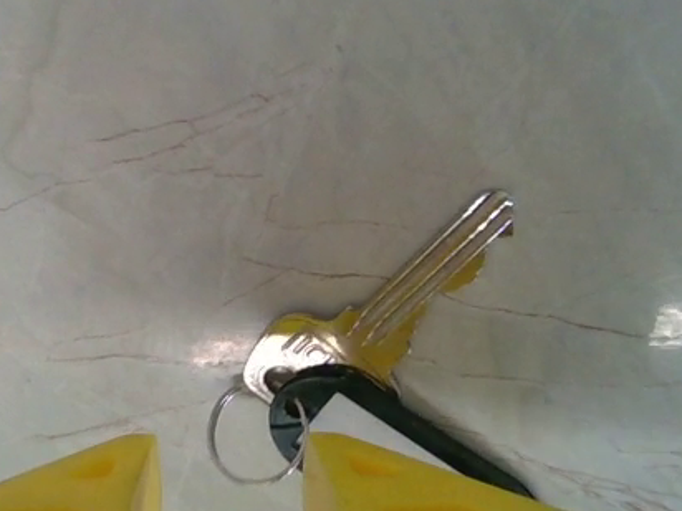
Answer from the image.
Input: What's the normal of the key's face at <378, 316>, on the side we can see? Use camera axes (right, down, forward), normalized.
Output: [-0.15, 0.37, -0.92]
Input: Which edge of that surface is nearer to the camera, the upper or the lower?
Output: The upper edge
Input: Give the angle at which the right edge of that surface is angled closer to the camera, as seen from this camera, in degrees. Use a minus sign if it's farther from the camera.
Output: 7
